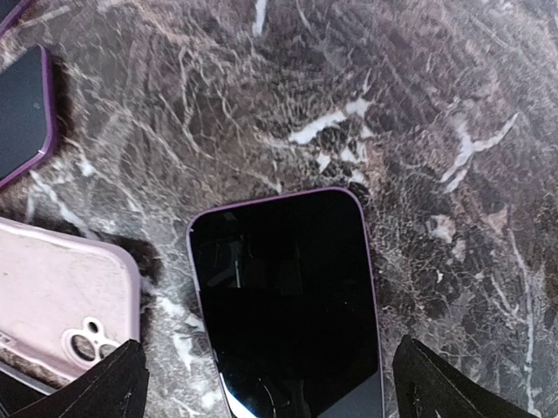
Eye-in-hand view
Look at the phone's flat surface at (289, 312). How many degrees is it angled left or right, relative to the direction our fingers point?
0°
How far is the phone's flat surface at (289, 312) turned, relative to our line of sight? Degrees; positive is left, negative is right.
-3
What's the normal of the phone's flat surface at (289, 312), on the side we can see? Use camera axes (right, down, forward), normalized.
(0.02, 0.01, -1.00)
